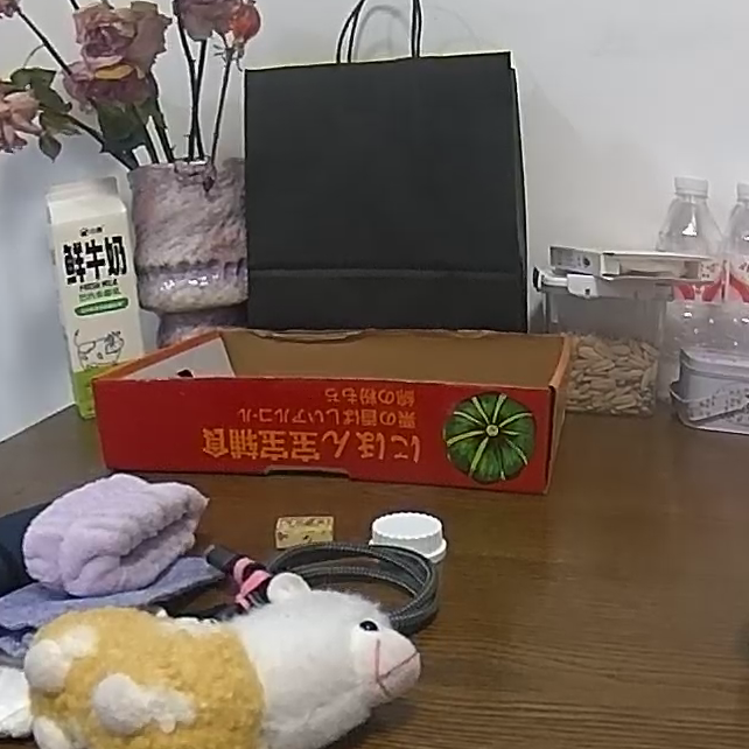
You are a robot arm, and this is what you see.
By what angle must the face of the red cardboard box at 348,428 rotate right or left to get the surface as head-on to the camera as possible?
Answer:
turn it 17 deg right
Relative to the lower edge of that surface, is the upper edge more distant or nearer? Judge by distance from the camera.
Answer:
nearer
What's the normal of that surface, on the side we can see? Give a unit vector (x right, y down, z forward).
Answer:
[-0.25, 0.24, -0.94]
